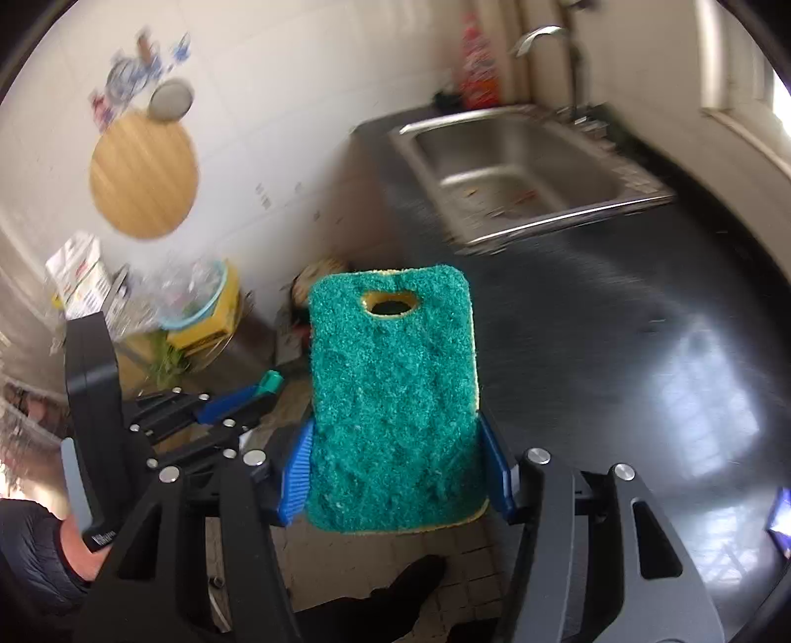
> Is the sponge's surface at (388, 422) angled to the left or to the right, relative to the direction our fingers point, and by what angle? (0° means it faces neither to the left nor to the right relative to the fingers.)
0°.
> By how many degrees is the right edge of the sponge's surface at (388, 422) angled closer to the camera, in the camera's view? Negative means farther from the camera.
2
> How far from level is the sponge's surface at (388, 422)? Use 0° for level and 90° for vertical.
22°.
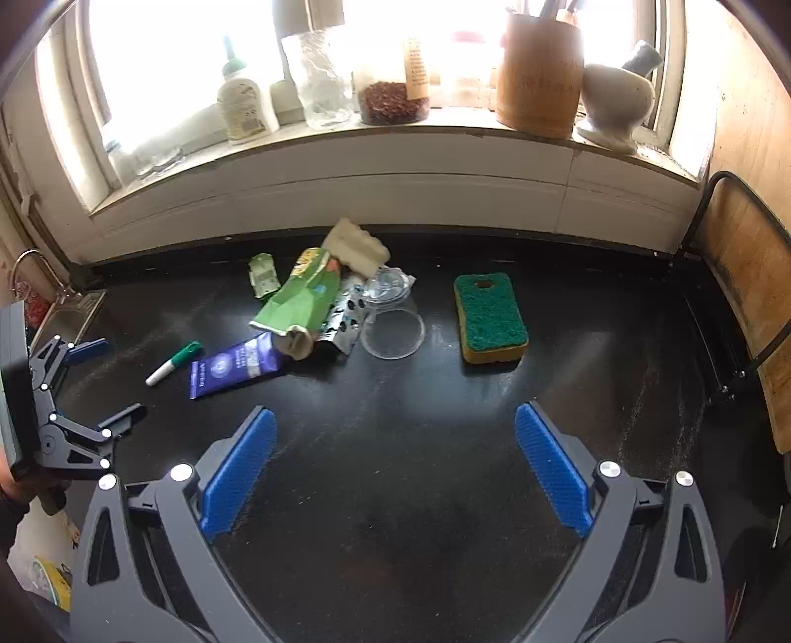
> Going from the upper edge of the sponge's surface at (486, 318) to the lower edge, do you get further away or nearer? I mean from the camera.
Nearer.
